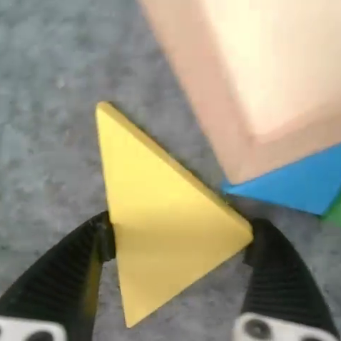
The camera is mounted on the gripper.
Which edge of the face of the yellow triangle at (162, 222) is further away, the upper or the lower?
The lower edge
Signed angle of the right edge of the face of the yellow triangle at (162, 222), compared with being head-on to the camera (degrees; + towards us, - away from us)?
8
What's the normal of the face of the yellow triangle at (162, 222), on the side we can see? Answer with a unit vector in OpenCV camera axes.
(-0.08, 0.46, -0.88)
